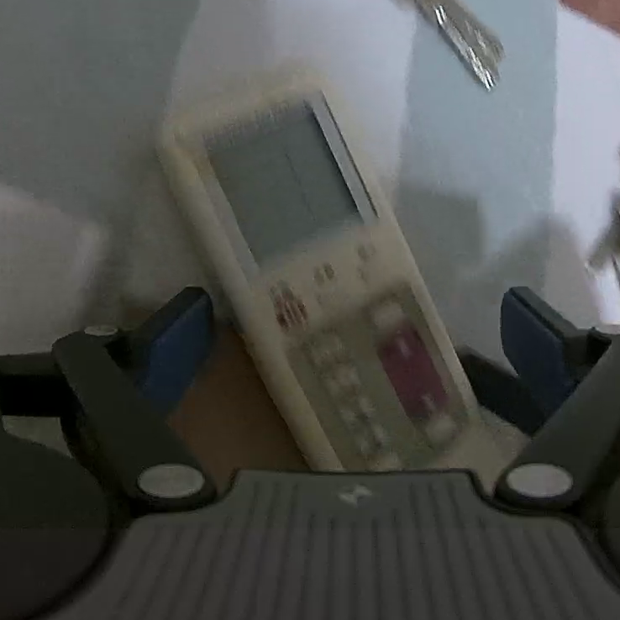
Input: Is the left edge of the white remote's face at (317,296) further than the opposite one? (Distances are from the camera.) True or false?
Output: false
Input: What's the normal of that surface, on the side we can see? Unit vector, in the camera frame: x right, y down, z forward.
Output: (0.23, 0.15, -0.96)
